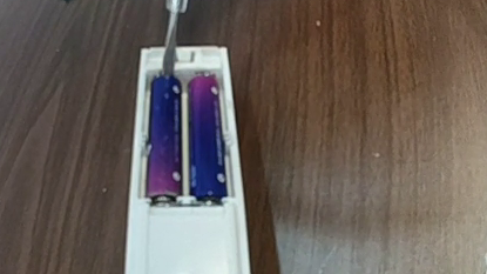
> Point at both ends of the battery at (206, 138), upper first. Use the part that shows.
(201, 75) and (211, 201)
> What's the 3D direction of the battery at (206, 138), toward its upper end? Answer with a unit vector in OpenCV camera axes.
(-0.12, -0.80, 0.59)
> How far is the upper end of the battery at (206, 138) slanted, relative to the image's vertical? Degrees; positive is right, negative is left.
-4
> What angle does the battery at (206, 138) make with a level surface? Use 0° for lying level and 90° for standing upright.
5°
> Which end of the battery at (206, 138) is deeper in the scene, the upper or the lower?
the upper end
